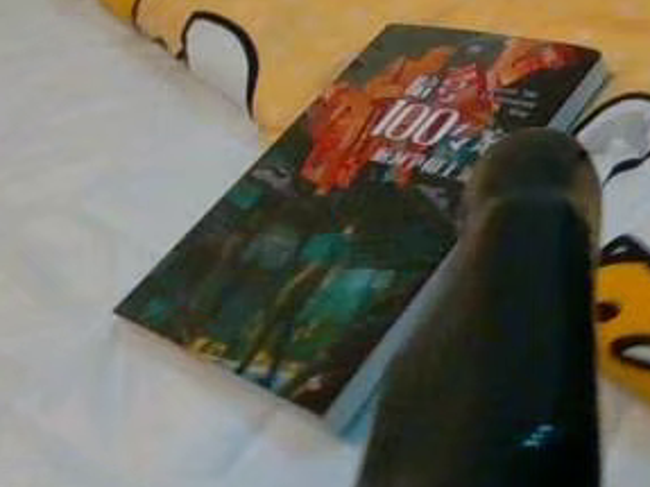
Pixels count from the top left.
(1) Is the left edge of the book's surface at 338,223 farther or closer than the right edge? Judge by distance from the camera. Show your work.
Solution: Normal (right, down, forward): x=-0.48, y=-0.64, z=-0.60
Result: farther
